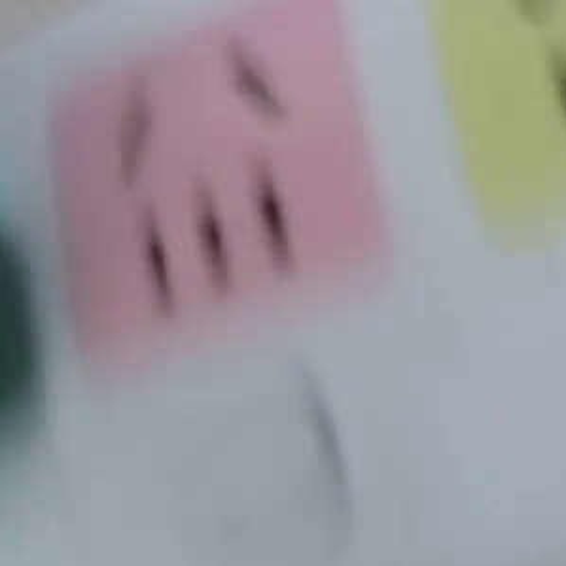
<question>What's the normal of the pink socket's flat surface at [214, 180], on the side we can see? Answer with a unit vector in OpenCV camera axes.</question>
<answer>x=-0.47, y=-0.21, z=-0.86</answer>
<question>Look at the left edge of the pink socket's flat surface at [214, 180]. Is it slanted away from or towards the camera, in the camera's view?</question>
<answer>Away from the camera.</answer>
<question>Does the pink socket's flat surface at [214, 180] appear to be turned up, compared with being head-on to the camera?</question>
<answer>Yes.</answer>
